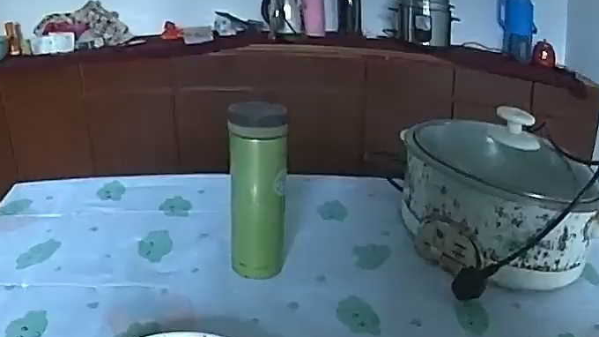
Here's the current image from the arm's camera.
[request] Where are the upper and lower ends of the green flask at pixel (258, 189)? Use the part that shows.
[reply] (255, 100) and (259, 279)
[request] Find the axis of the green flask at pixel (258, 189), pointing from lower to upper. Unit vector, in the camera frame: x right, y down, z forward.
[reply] (0.03, -0.93, -0.36)
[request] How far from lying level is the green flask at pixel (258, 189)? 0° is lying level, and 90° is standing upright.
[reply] 89 degrees
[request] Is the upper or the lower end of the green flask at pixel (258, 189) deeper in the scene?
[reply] The lower end
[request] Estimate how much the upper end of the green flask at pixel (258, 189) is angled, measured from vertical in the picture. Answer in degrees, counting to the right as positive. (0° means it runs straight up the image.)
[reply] -1
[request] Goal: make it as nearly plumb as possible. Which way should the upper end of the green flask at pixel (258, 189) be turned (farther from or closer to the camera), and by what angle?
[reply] Turn it 1 degree closer to the camera
